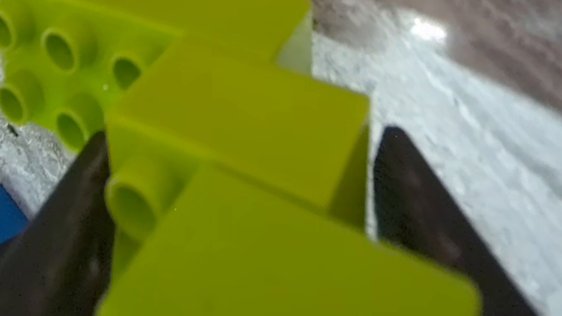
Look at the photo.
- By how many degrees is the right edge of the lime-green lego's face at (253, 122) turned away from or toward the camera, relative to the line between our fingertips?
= Toward the camera by 1°
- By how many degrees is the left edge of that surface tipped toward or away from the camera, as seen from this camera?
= 0°
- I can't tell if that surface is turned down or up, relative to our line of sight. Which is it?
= Up
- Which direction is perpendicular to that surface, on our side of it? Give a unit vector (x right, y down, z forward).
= [0.02, -0.63, -0.78]
